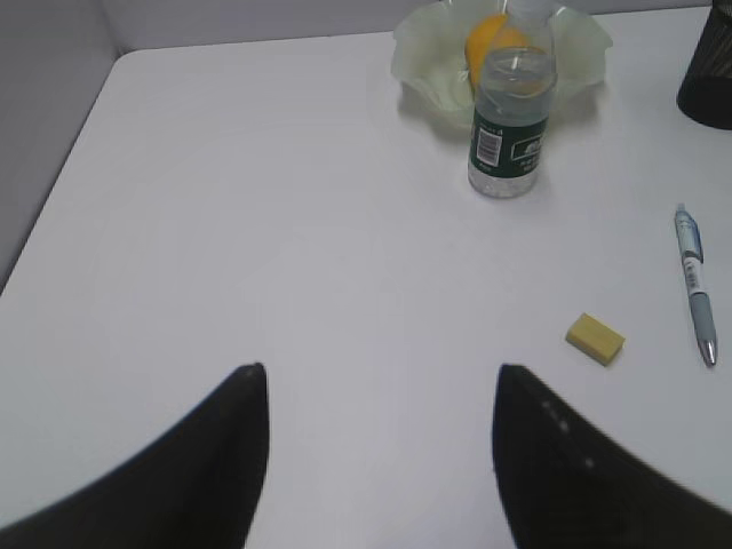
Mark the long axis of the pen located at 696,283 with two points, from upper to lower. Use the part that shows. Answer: 681,203 and 711,366
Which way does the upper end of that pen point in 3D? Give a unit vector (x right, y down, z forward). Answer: [0.22, -0.78, 0.59]
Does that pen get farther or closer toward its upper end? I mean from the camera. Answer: Farther
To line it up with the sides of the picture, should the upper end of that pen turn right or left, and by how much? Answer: Turn it 10° right
